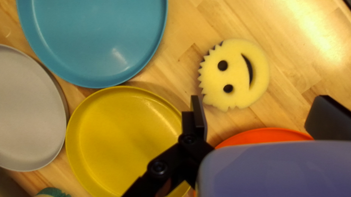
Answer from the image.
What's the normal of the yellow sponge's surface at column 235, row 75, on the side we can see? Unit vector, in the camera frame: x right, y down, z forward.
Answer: [-0.15, 0.22, -0.96]
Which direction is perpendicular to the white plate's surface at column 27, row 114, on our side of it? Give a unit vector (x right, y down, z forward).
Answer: [-0.15, 0.23, -0.96]
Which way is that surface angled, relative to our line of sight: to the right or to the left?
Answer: To the left.
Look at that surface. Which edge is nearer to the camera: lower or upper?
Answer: The upper edge.
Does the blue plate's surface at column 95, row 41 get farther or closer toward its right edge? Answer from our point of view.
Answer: Closer.
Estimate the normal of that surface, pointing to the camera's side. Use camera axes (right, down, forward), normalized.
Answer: [-0.15, 0.23, -0.96]
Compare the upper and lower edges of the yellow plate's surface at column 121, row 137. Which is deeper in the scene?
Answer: The lower edge.
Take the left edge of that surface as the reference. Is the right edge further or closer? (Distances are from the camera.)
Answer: Closer.
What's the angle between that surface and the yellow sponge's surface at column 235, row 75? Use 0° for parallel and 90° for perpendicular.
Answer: 0°.
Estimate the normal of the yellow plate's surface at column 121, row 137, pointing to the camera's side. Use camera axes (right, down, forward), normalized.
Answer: [-0.15, 0.23, -0.96]
